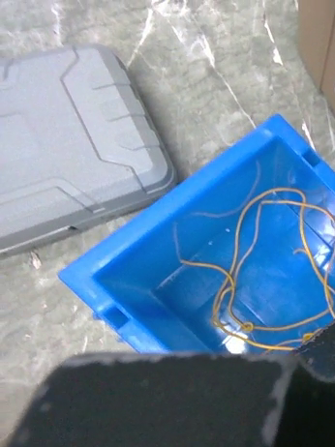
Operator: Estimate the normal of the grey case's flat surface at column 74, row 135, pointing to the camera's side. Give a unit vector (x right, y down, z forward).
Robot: [-0.19, -0.22, -0.96]
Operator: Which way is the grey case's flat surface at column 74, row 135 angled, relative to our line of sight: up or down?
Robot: up
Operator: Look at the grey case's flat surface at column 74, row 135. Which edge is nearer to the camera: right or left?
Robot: the right edge
